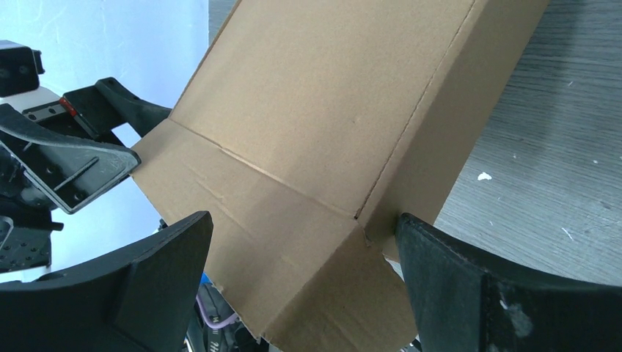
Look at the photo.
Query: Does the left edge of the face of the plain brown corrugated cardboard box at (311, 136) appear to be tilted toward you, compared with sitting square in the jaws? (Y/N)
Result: N
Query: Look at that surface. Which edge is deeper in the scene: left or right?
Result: the left edge
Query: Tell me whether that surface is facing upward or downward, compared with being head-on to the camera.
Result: upward
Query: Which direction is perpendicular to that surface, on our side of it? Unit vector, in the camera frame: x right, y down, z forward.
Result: x=-0.56, y=-0.39, z=-0.73
